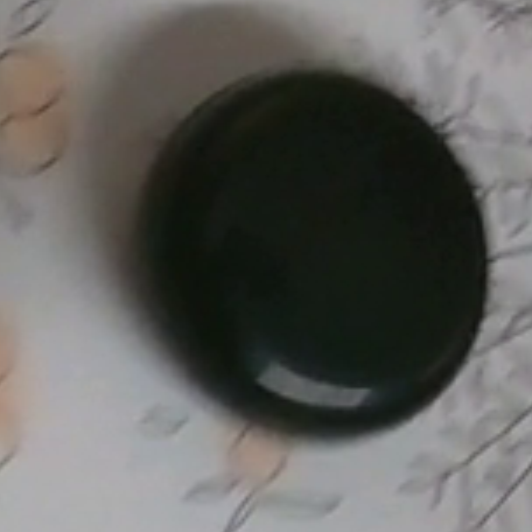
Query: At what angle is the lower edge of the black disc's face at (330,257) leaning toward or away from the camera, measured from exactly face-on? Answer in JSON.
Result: {"direction": "toward", "degrees": 7}
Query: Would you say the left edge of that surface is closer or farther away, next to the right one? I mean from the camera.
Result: Closer.
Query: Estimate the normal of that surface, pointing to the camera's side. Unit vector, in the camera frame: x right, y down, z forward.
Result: [0.46, -0.10, -0.88]
